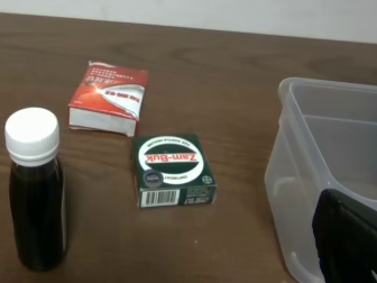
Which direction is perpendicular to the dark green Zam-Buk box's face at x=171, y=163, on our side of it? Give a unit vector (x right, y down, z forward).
(0.16, -0.71, -0.68)

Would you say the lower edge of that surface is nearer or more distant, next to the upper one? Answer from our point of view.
Nearer.

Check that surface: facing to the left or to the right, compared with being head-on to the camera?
To the right.

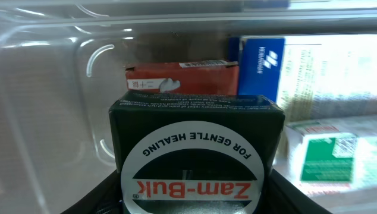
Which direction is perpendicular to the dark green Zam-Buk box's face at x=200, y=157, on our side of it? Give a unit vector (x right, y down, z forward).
(0.01, 0.26, -0.97)

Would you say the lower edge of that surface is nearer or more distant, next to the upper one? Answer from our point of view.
More distant.

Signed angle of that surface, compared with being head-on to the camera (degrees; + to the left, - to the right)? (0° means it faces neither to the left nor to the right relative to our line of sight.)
-4

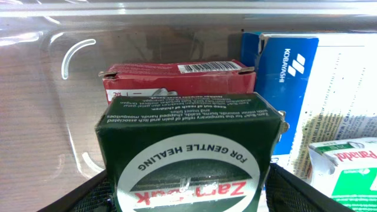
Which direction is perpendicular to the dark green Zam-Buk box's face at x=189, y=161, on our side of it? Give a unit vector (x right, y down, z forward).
(0.10, 0.39, -0.92)

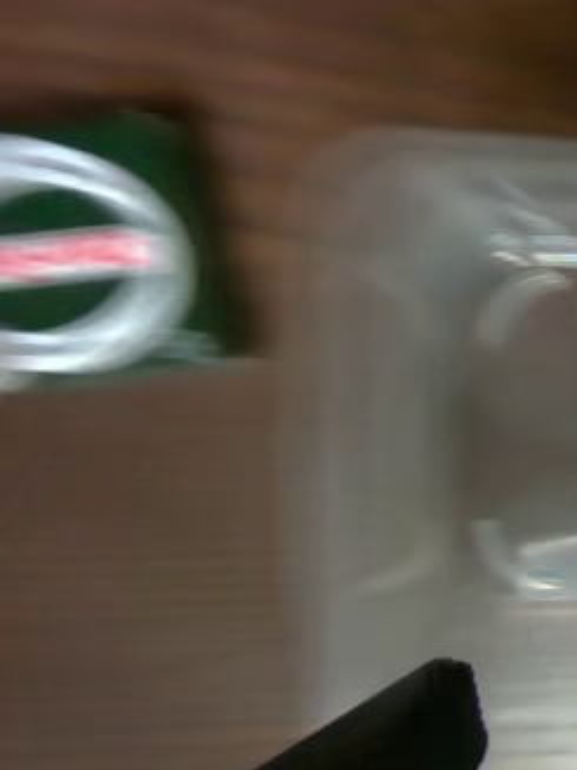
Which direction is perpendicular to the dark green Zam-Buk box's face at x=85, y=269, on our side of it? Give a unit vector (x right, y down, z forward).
(-0.32, 0.10, -0.94)

